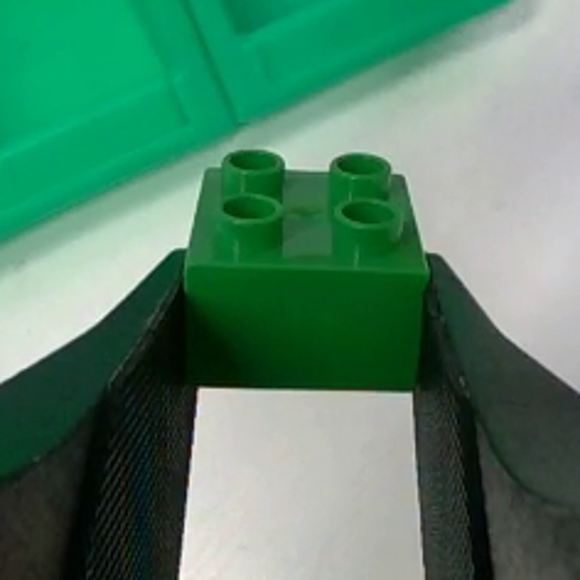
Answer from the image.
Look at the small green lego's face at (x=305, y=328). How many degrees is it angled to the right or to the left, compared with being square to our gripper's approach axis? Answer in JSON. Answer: {"direction": "right", "degrees": 4}
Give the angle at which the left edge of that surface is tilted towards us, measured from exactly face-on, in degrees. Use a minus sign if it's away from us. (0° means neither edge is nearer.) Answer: 1
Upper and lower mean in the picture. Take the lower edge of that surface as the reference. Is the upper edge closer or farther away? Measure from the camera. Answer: closer
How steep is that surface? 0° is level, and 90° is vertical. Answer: 46 degrees
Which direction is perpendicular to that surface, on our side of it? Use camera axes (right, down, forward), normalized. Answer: [-0.01, 0.44, -0.90]
